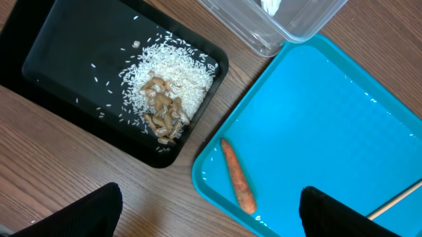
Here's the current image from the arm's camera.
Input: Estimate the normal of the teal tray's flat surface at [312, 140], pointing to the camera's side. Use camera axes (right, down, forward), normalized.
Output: [0.05, 0.12, -0.99]
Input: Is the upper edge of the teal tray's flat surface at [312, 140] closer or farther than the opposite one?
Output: Closer
